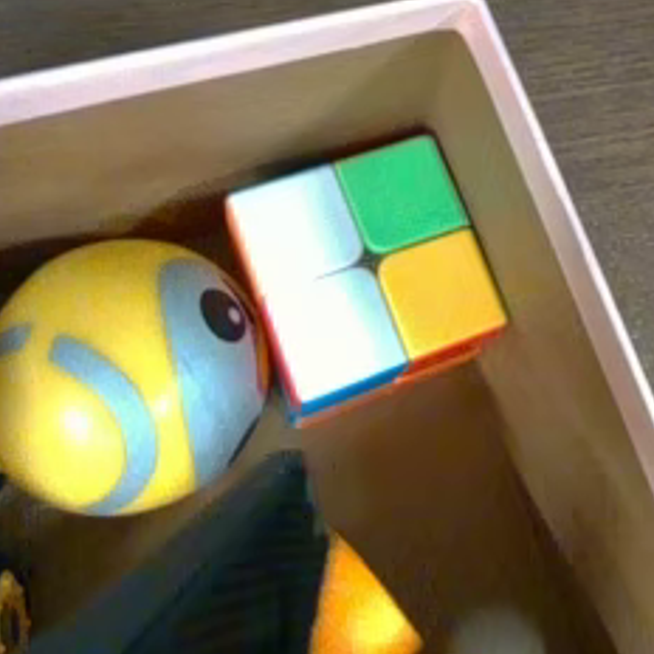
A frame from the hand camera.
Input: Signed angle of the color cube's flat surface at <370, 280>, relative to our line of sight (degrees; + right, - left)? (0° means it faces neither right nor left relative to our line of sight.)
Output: 4
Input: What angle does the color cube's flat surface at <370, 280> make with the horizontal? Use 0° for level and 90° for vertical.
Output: 2°
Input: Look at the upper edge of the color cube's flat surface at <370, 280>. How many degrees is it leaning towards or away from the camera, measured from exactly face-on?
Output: 14° away
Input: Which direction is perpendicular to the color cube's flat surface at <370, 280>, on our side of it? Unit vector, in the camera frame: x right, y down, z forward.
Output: (0.02, -0.19, -0.98)
